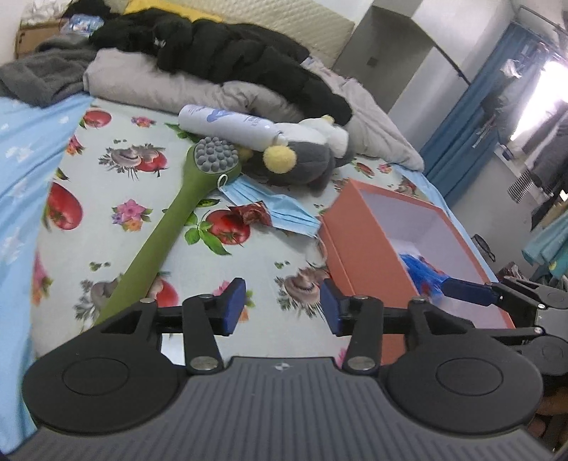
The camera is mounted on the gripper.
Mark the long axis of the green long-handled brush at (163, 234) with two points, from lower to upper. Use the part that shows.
(111, 332) and (226, 141)
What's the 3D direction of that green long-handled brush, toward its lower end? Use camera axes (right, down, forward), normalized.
(-0.13, 0.68, -0.72)
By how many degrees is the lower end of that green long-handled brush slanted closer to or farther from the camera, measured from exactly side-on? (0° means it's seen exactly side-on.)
44° closer.
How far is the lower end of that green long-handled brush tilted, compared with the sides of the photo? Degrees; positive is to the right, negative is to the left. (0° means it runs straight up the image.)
-31
